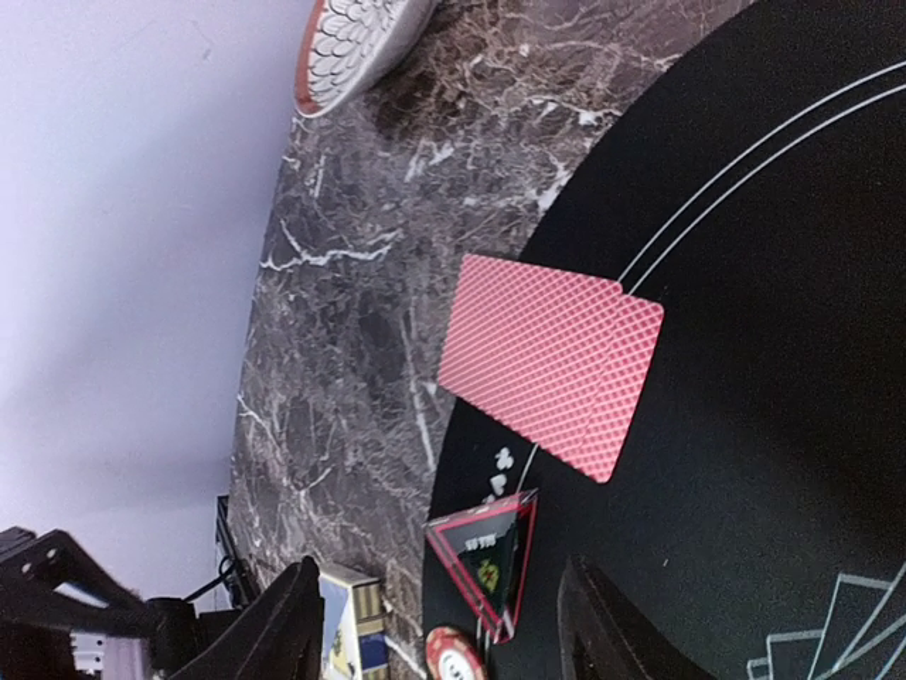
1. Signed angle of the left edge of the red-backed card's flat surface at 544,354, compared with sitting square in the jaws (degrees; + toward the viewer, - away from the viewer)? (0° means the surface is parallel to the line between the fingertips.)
-52
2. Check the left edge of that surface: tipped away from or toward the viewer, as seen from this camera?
away from the viewer
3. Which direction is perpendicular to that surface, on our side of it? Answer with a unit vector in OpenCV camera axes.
x=-0.77, y=-0.07, z=-0.63
